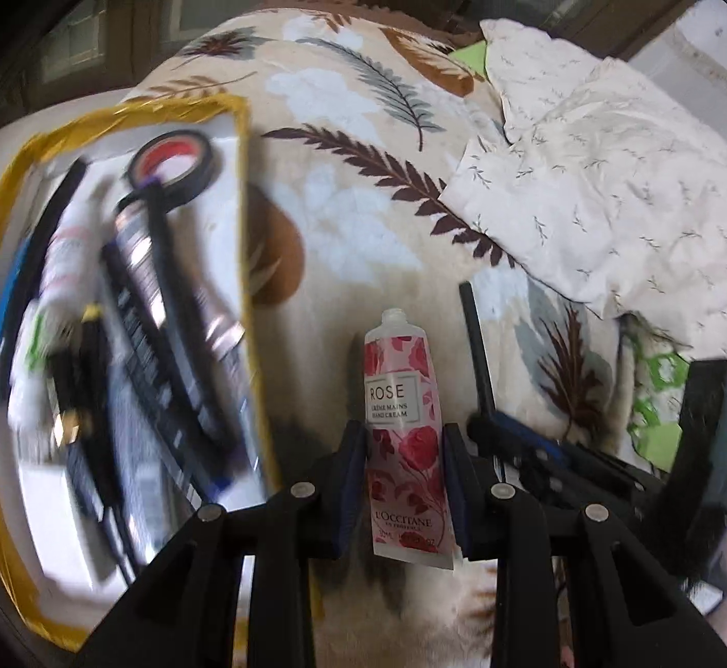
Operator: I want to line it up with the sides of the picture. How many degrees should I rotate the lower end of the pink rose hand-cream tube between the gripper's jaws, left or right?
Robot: turn it 4 deg left
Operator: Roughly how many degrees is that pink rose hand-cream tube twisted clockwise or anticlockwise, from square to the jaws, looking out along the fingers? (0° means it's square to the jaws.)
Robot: 5 deg anticlockwise
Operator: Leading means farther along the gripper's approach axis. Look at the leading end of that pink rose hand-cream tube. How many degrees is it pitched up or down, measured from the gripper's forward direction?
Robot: 65 deg up
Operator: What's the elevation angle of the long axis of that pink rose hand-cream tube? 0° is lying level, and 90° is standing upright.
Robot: 2 deg
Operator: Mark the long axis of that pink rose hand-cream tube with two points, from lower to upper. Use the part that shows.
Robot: (414,574) and (394,307)
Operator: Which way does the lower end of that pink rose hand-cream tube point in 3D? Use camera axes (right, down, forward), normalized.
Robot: [0.05, 0.97, -0.22]
